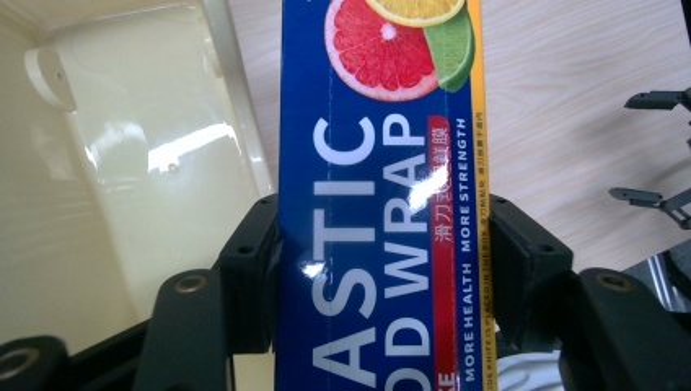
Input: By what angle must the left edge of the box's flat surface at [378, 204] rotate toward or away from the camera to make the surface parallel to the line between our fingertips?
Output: Turn it 1 degree away from the camera.
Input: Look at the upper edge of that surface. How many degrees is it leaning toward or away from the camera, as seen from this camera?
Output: 6 degrees away from the camera.
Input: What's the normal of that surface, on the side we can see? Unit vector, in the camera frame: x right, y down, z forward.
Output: x=0.02, y=-0.13, z=-0.99
